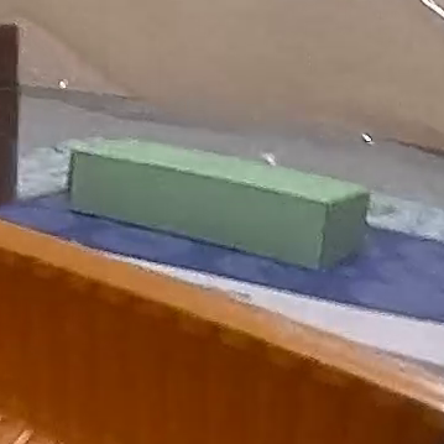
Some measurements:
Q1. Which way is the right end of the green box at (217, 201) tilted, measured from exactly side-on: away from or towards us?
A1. towards

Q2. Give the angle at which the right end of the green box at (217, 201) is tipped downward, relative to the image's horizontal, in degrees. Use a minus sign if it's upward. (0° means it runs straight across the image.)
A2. 13

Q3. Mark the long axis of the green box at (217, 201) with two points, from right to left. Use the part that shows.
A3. (364, 238) and (69, 169)

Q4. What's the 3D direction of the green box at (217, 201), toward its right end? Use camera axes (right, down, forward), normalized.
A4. [0.88, 0.21, -0.43]

